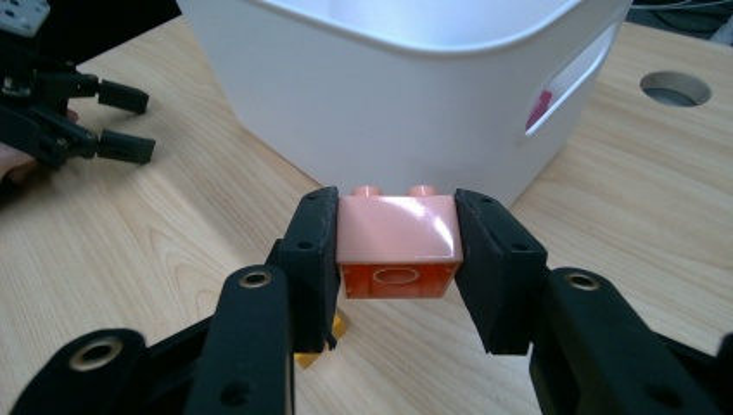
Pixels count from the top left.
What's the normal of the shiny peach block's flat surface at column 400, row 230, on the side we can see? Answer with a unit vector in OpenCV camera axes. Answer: [0.06, -0.56, -0.83]
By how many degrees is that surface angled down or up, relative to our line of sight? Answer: Up by 31°.
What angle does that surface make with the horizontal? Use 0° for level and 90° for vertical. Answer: 11°.
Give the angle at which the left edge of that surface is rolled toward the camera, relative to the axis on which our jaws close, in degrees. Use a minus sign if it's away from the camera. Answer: 3
